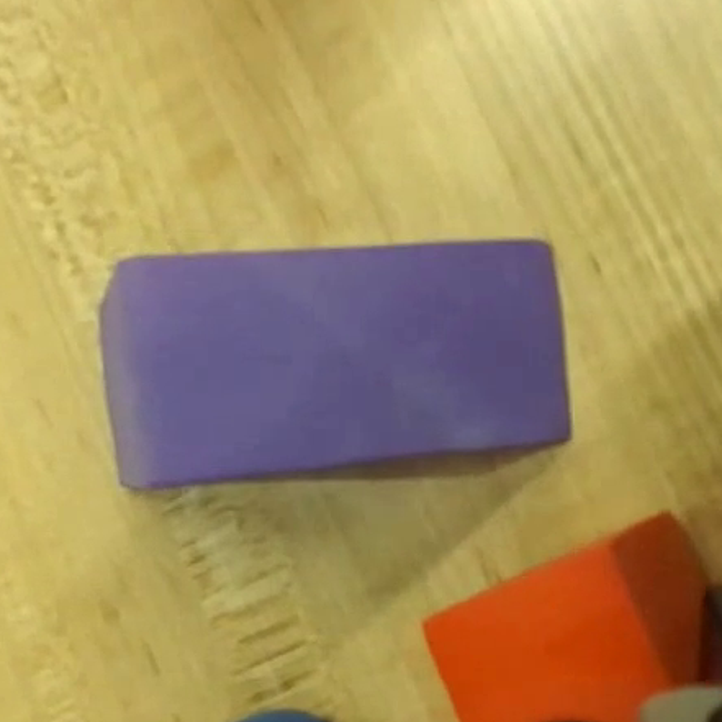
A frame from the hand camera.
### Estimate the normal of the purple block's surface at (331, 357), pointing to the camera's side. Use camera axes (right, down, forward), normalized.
[0.21, -0.14, -0.97]

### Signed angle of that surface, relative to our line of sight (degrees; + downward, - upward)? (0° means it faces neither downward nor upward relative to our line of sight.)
-9

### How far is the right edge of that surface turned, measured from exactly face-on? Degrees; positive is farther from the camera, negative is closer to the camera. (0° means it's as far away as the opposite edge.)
11

